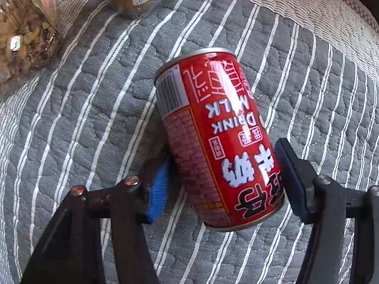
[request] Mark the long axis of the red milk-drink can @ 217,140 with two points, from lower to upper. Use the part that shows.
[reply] 249,226 and 188,52
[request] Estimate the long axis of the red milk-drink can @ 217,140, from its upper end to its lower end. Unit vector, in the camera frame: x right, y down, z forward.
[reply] (0.31, 0.95, -0.03)
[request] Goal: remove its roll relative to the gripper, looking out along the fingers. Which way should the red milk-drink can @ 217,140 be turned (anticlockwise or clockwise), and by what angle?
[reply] Turn it 22° clockwise
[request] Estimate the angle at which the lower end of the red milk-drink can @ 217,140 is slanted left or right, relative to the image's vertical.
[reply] 19° right
